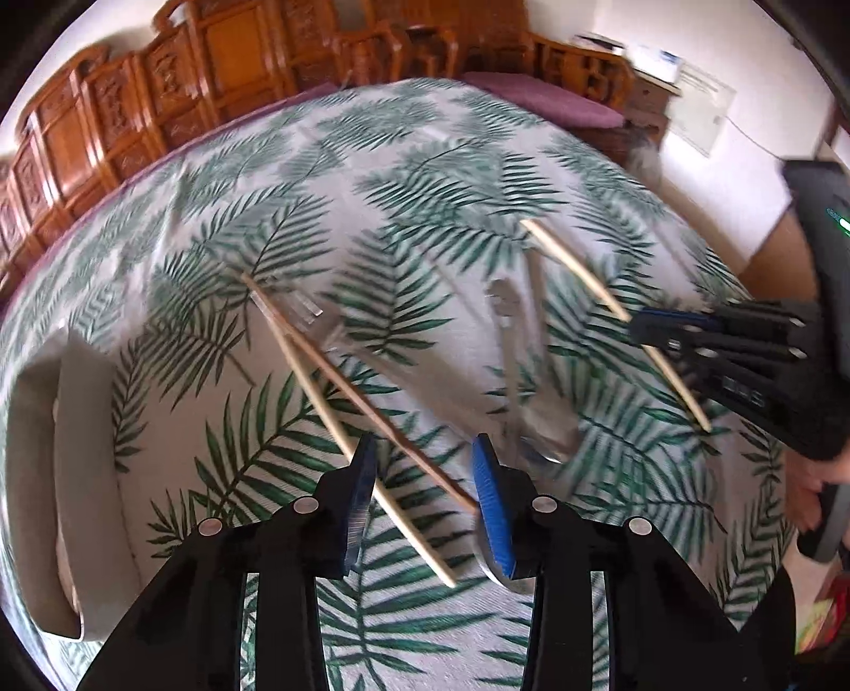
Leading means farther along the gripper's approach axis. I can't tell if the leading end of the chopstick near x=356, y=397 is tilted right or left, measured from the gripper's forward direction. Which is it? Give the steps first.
Ends: left x=242, y=274; right x=479, y=510
Axis, right to left (right, down, forward): x=-0.73, y=-0.59, z=0.35
Fingers: x=-0.01, y=-0.21, z=0.98
Result: left
